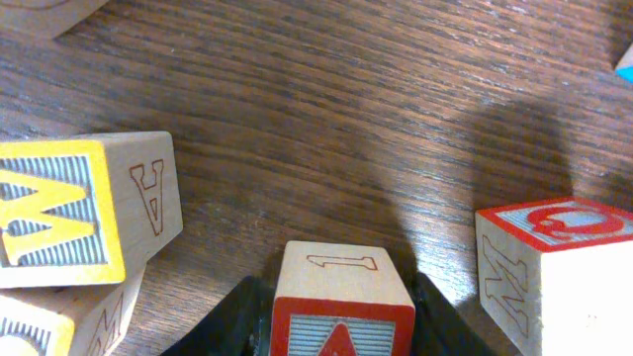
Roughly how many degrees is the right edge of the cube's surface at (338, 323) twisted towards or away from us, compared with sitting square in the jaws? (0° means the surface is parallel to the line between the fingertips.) towards by 1°
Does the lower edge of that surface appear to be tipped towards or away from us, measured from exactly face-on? away
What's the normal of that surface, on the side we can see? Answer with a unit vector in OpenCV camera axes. x=-0.01, y=0.15, z=-0.99
